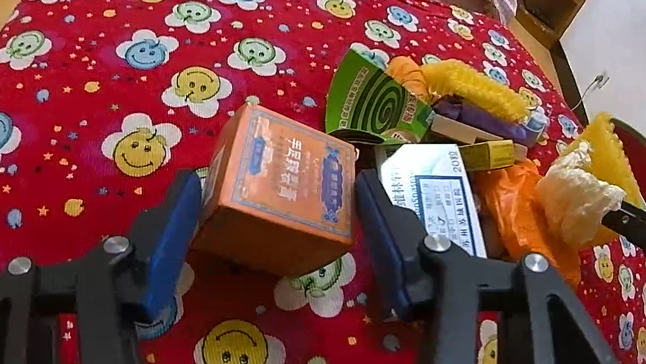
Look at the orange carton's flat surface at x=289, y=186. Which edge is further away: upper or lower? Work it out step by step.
Normal (right, down, forward): (0.48, -0.39, -0.79)
Result: Upper

